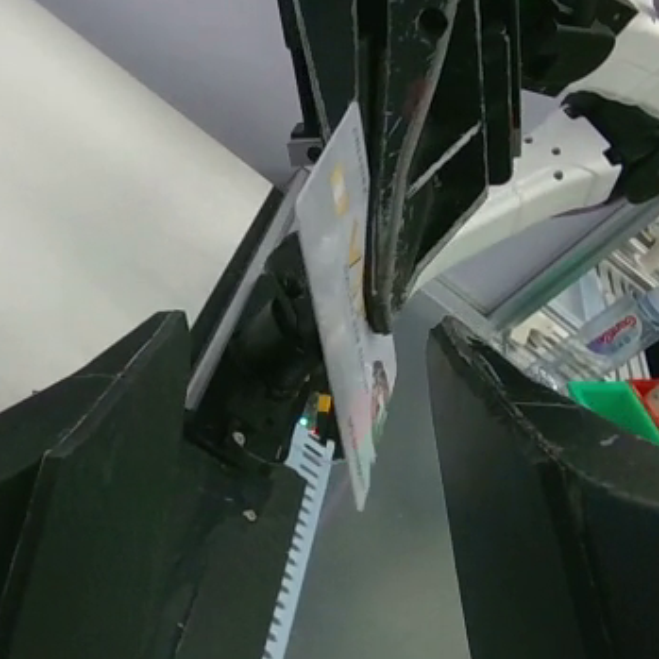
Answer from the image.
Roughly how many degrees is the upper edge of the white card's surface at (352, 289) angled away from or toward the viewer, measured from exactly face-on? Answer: 0 degrees
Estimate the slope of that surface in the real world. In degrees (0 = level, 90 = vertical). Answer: 44 degrees
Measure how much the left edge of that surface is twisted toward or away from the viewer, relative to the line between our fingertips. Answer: 72 degrees toward
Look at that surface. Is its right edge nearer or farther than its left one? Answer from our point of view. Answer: farther
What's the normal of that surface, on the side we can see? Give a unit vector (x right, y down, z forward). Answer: (0.96, 0.02, -0.30)
